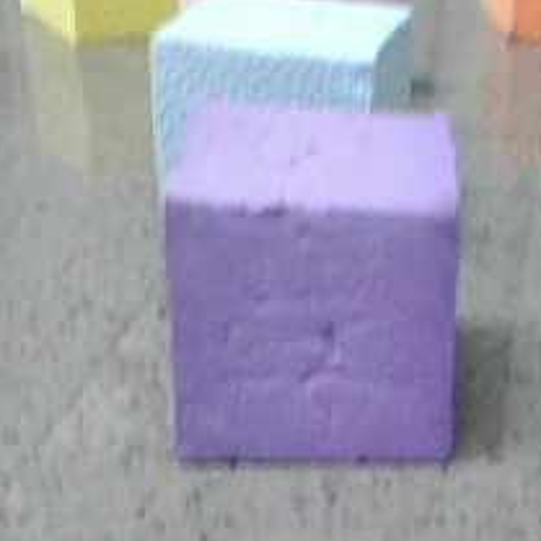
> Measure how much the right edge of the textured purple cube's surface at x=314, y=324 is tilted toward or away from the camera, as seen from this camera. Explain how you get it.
Normal (right, down, forward): [-0.06, 0.38, -0.92]
Result: toward by 2°
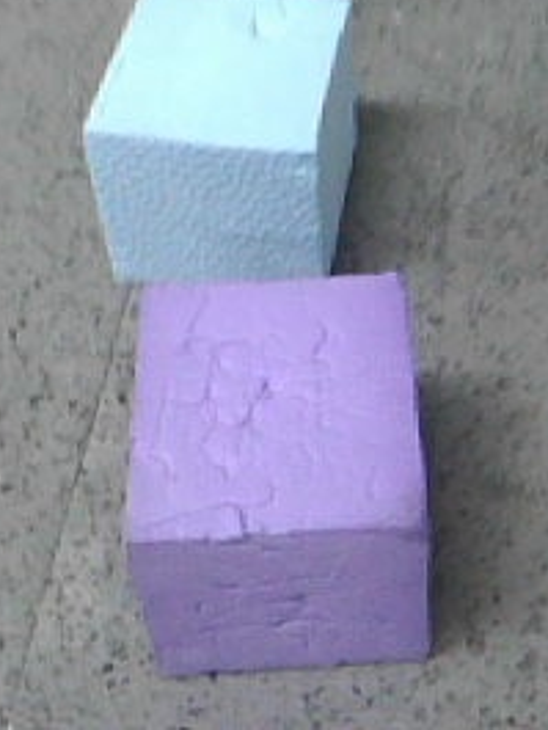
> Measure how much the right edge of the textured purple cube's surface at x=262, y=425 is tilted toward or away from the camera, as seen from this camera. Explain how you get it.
Normal (right, down, forward): [-0.05, -0.56, -0.83]
Result: toward by 4°
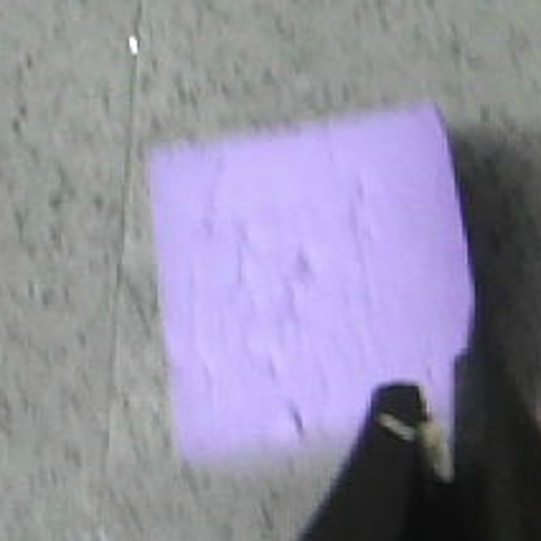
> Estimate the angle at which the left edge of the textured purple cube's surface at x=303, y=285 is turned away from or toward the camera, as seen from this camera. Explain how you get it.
Normal (right, down, forward): [-0.15, -0.19, -0.97]
Result: away by 7°
